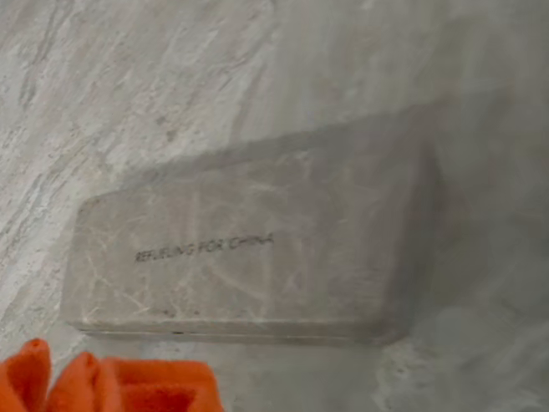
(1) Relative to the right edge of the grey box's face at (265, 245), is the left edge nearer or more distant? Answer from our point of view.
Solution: More distant
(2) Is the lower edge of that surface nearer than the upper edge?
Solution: Yes
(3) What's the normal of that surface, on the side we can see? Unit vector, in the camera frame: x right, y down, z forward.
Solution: [-0.42, -0.38, -0.83]
